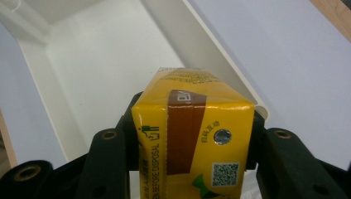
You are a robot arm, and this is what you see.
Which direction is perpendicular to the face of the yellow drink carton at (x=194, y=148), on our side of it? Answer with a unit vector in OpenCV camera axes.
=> [0.01, 0.25, -0.97]
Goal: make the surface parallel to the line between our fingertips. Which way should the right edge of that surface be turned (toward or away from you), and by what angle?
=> 0 degrees
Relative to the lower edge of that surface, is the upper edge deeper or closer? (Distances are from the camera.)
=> closer
